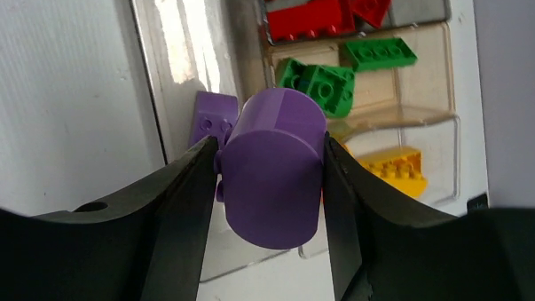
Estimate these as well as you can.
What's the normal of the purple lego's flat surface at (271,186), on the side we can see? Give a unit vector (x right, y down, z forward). (-0.16, 0.53, -0.83)
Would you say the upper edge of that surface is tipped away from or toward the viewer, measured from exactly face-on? toward the viewer
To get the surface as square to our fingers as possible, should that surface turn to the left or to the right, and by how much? turn it to the right by 7 deg
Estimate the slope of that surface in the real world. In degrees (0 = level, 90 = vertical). 34 deg
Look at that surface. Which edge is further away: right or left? the left edge
